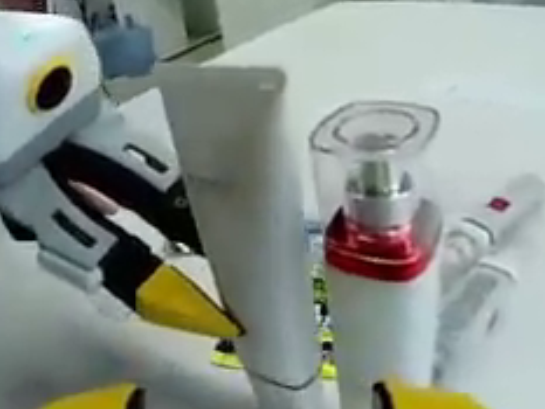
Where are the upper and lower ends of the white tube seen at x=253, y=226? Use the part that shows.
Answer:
x=209, y=52 and x=298, y=399
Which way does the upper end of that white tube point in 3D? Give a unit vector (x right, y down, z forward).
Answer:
x=-0.20, y=-0.87, z=-0.46
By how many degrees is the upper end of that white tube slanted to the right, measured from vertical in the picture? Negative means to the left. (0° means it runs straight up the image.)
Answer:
-14
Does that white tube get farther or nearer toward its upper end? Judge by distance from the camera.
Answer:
Nearer
